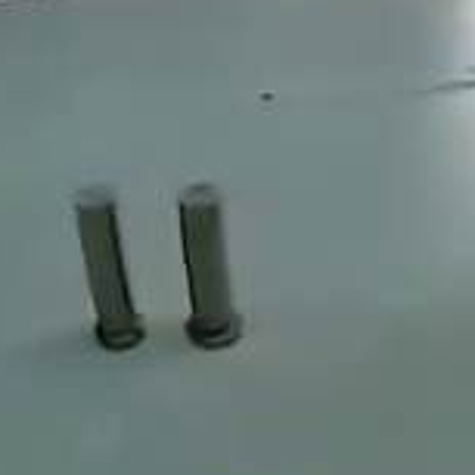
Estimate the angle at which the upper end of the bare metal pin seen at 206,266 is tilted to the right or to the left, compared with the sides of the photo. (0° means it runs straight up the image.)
8° to the left
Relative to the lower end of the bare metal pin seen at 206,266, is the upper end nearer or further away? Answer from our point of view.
Nearer
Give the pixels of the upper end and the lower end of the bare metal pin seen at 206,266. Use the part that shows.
198,184 and 220,347
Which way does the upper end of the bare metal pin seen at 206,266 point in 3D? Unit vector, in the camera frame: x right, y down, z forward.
(-0.08, -0.86, -0.51)
